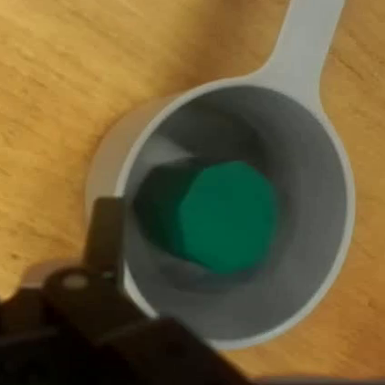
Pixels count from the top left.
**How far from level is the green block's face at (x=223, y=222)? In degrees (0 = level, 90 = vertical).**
7°

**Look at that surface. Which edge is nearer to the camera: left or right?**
left

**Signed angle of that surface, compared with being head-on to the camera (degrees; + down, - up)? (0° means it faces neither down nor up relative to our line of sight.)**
12

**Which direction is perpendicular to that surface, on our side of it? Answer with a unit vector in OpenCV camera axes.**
x=0.30, y=0.16, z=-0.94

